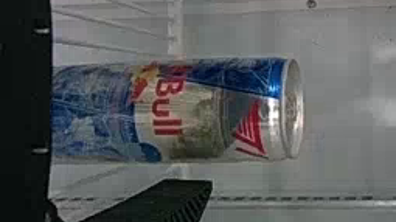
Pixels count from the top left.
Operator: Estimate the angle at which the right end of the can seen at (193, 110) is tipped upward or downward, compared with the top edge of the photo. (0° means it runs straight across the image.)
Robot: 2 deg upward
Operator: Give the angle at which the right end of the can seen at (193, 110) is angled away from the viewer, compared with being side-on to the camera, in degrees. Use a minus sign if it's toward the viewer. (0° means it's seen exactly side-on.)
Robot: -29
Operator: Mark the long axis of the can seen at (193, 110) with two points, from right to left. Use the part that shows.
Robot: (303, 106) and (51, 115)
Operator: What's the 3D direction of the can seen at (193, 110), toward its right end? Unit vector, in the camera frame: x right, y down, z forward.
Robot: (0.90, -0.02, -0.44)
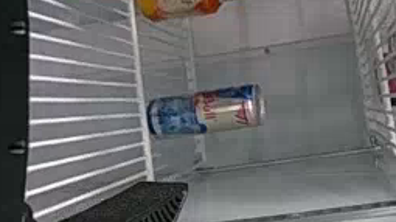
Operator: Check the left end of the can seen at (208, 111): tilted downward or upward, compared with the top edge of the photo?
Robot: downward
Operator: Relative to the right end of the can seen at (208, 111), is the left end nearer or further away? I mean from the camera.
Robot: further away
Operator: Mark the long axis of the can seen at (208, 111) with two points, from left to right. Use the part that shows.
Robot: (147, 120) and (263, 103)
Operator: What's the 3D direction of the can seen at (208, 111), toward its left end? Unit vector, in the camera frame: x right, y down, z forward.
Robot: (-0.91, 0.13, 0.39)
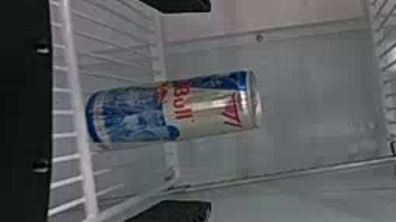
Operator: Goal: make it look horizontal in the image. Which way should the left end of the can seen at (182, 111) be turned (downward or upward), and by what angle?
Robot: turn it 8 deg upward
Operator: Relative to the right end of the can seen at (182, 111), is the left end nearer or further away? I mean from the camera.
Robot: further away
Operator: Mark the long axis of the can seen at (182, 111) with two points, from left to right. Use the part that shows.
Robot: (88, 124) and (260, 100)
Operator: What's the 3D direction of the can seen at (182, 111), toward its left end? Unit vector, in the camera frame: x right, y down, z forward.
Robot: (-0.94, 0.14, 0.32)
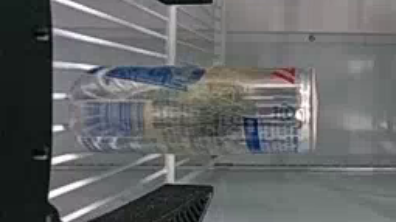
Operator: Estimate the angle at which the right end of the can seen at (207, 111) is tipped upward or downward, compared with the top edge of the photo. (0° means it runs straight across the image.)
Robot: 1 deg upward
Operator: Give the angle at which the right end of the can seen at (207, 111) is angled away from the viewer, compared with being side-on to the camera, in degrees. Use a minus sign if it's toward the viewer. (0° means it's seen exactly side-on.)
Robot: -20
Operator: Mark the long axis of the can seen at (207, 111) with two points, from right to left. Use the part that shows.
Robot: (316, 109) and (70, 113)
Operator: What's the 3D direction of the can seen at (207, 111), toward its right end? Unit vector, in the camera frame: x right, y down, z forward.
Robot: (0.94, -0.01, -0.33)
